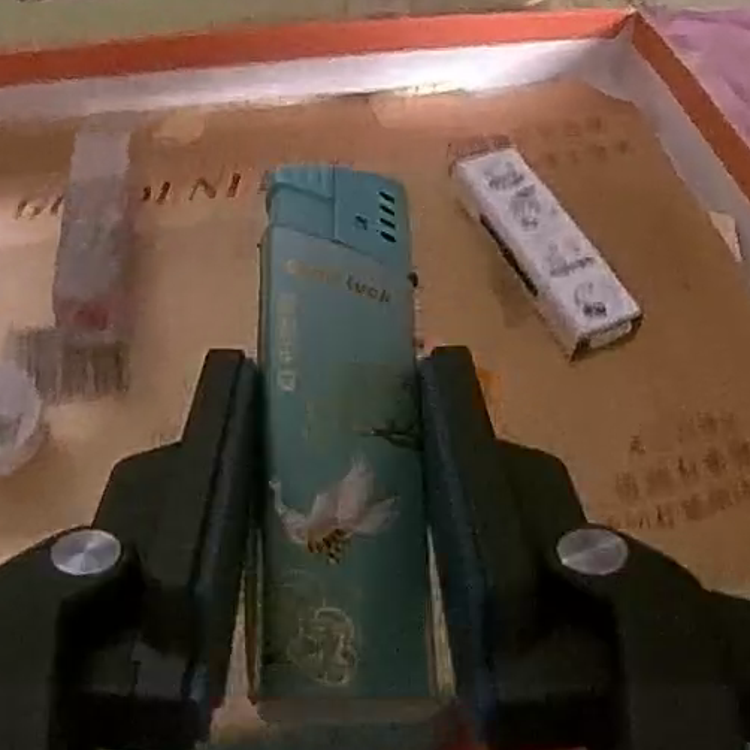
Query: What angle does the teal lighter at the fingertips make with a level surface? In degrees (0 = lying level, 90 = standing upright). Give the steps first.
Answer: Ends: upper [330, 165]; lower [352, 699]
Axis, lower to upper (right, down, forward): [-0.06, -0.92, 0.38]
Up: [0.10, -0.58, -0.81]
Result: 13°
